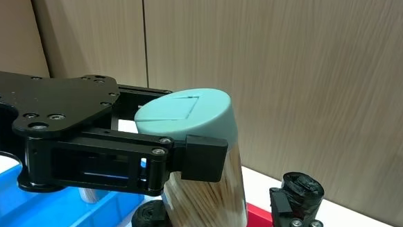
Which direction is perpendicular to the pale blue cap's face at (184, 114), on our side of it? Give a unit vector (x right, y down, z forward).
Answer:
x=-0.15, y=-0.89, z=-0.43
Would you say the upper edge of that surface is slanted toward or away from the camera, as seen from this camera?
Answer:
away from the camera
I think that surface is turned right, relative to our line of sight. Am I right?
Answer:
no
